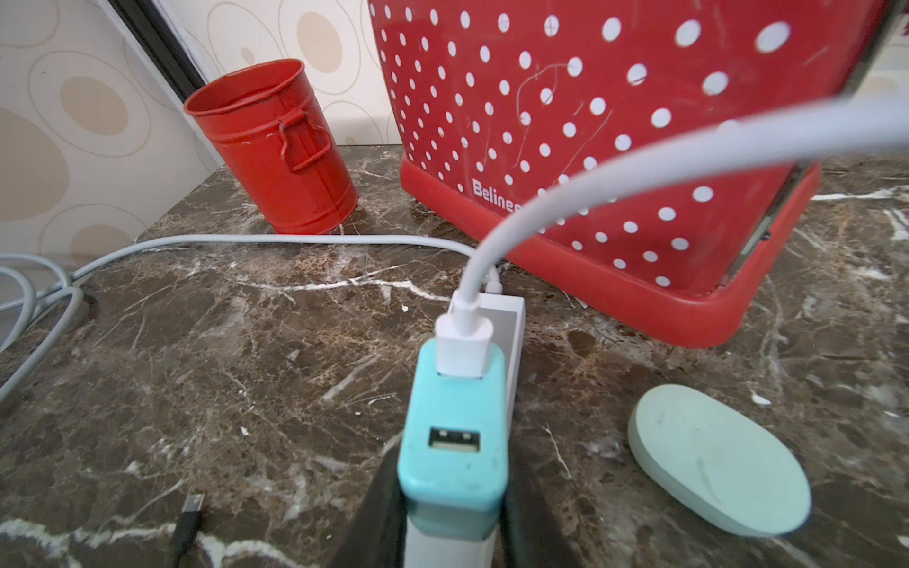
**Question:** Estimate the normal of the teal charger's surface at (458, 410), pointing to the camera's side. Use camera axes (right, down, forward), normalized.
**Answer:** [-0.04, -0.66, -0.75]

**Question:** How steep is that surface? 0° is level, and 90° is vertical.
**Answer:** 7°

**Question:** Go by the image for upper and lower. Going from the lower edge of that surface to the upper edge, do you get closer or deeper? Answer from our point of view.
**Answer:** deeper

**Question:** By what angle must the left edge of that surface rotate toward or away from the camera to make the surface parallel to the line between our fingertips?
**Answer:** turn it 2° toward the camera

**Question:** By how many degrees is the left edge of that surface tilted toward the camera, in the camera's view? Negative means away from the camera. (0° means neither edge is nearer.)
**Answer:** -2

